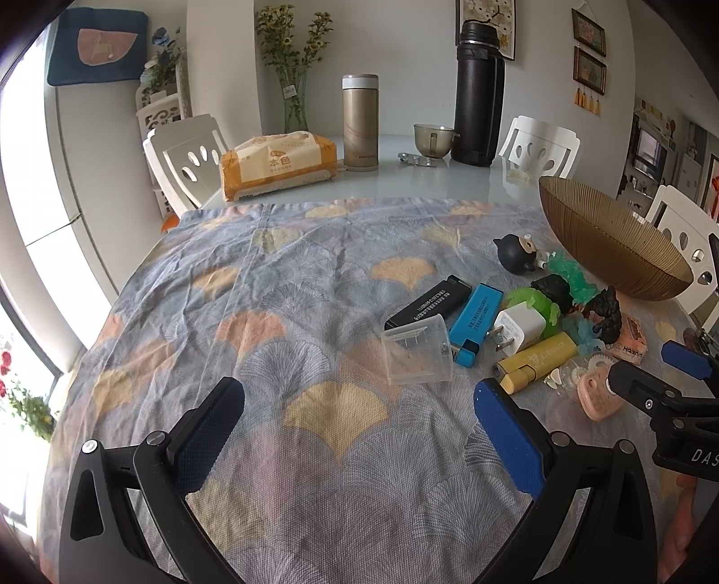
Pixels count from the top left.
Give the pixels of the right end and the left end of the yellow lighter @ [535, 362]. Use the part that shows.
[573, 340] and [496, 382]
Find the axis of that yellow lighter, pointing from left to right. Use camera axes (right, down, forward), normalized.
[0.95, -0.21, 0.21]
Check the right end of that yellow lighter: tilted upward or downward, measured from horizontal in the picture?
Upward.
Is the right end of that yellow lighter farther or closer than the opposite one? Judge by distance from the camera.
Farther.
